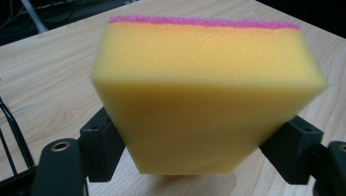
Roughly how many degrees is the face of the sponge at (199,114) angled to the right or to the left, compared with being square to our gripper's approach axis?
0 deg
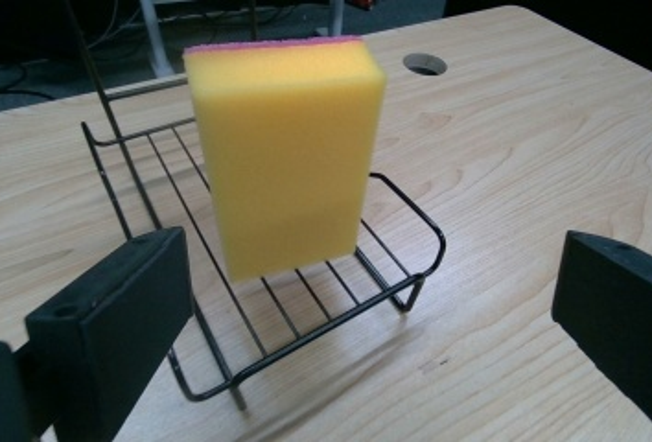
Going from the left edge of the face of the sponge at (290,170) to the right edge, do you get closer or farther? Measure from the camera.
farther
